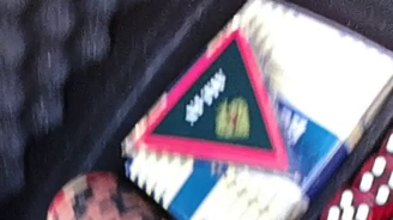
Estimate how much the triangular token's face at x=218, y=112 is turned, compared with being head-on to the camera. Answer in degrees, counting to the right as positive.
-25
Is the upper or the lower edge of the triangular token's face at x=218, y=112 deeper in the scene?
the upper edge
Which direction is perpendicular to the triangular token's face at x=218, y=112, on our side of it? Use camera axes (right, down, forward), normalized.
[-0.43, -0.42, -0.80]
